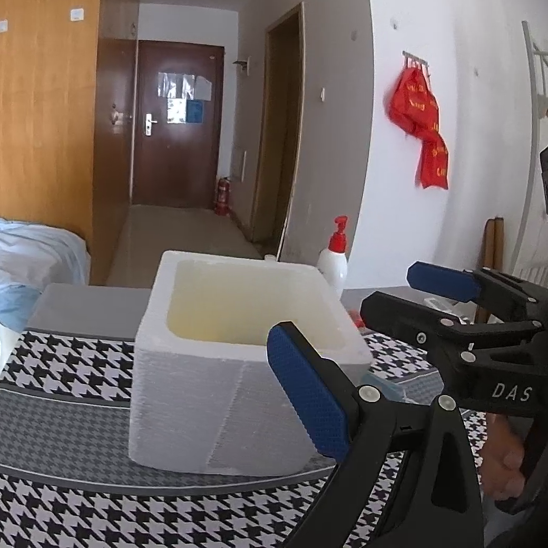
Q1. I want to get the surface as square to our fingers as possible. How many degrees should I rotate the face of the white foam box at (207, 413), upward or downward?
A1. Turn it up by 3 deg

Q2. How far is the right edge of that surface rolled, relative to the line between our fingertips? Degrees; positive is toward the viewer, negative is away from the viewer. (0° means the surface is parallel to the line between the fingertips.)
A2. 13

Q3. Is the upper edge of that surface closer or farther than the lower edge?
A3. Closer

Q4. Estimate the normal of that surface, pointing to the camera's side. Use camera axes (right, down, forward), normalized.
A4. [0.20, 0.44, -0.88]

